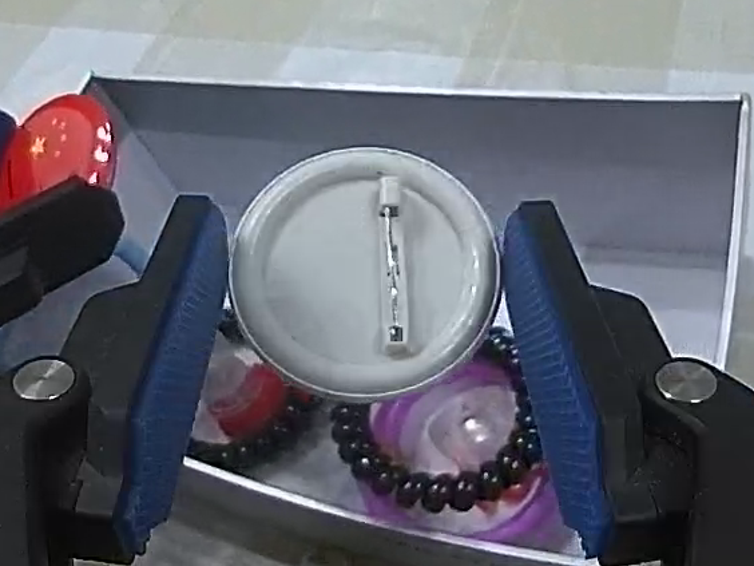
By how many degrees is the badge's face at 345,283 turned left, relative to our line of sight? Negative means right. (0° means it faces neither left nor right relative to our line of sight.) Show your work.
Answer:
Normal (right, down, forward): x=0.09, y=-0.29, z=-0.95
Result: -3
